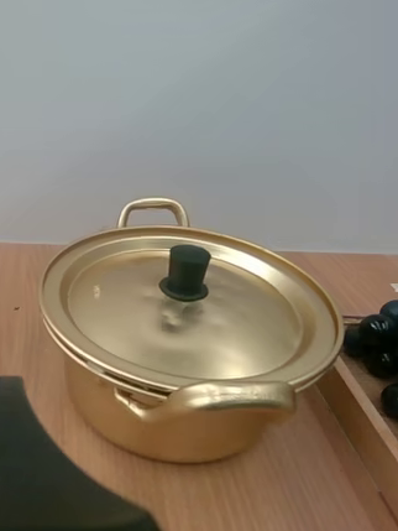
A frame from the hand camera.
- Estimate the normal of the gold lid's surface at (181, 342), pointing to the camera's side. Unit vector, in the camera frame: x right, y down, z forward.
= x=0.16, y=-0.87, z=-0.47
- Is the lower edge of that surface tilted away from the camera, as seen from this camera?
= no
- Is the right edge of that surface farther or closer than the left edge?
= farther
